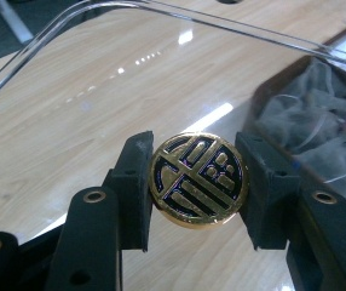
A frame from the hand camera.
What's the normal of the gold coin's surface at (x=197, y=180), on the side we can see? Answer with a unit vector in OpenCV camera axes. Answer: [-0.07, -0.44, -0.90]
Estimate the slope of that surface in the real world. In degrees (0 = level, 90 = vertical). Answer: 8°
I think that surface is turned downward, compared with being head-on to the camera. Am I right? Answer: no
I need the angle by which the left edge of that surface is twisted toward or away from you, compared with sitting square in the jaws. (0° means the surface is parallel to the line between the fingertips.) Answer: away from me by 5°
